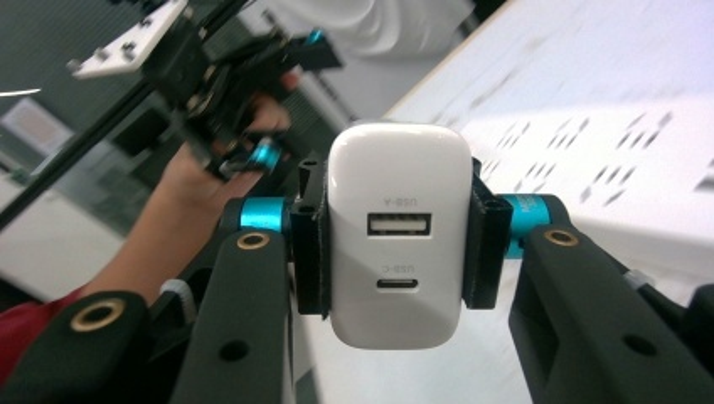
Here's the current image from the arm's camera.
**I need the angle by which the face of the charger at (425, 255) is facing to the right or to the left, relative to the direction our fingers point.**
0°

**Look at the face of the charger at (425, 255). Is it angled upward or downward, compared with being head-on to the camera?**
downward

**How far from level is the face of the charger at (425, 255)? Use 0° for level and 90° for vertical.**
76°

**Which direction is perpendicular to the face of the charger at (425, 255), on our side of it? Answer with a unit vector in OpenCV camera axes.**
(0.01, 0.21, -0.98)

